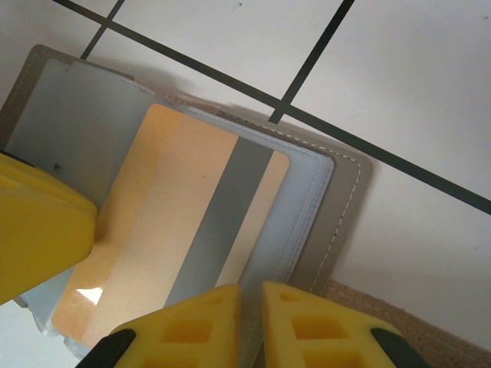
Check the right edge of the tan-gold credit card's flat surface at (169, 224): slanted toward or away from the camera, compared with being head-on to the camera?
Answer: toward
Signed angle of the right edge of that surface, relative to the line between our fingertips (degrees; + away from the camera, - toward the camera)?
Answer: -10
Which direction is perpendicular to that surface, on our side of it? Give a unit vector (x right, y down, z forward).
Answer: (-0.19, -0.18, -0.97)
